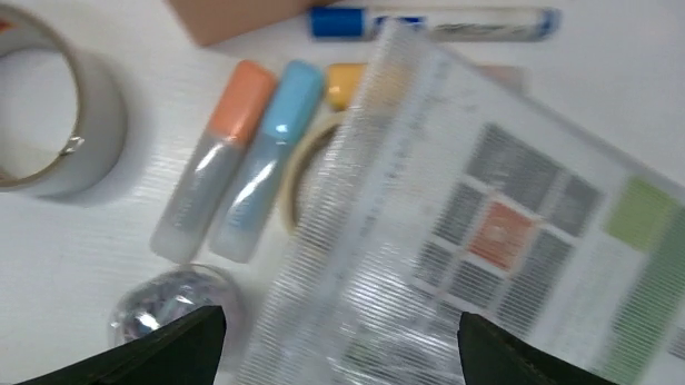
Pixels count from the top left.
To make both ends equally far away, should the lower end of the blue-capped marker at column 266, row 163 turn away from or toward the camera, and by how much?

Turn it 2 degrees toward the camera

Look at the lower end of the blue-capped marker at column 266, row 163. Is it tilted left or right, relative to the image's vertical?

Left

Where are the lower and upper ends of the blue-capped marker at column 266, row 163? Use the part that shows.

column 225, row 257 and column 310, row 64

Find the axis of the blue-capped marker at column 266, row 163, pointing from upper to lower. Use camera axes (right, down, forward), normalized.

[-0.43, 0.90, 0.01]

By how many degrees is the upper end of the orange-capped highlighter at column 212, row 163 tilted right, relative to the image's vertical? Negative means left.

26

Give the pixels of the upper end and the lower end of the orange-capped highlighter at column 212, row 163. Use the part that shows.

column 260, row 65 and column 166, row 258

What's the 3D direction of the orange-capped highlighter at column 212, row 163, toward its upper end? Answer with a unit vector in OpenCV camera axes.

[0.48, -0.88, -0.01]

